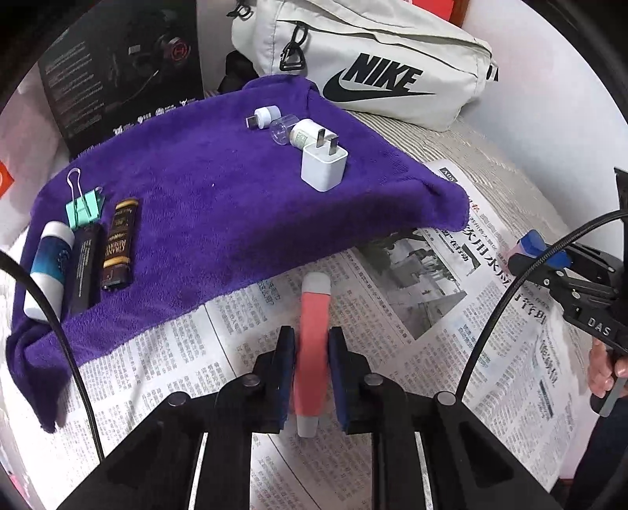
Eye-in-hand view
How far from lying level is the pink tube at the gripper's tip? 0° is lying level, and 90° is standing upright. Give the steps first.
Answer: Ends: upper 318,272; lower 305,437
Axis, lower to upper (right, down, forward): [0.07, -0.88, 0.47]
Up: [0.09, -0.54, -0.84]
Result: 5 degrees.
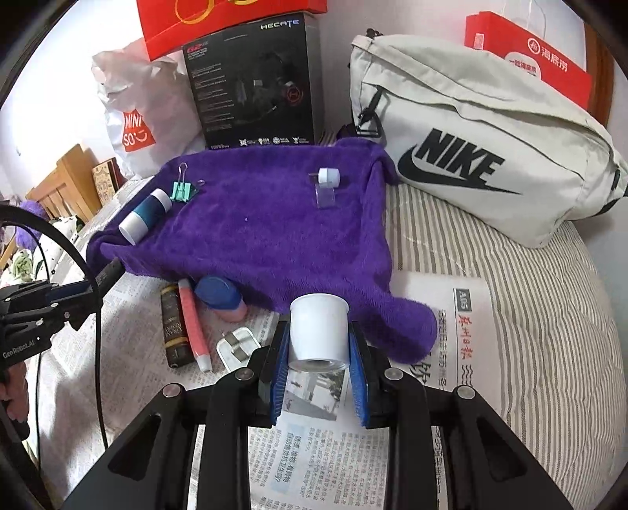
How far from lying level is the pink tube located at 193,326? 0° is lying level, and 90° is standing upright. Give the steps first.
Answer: Ends: upper 183,279; lower 207,372
Axis, lower to upper (right, down, forward): [-0.48, -0.66, 0.58]
Up: [-0.10, -0.64, -0.76]
Result: 2 degrees.
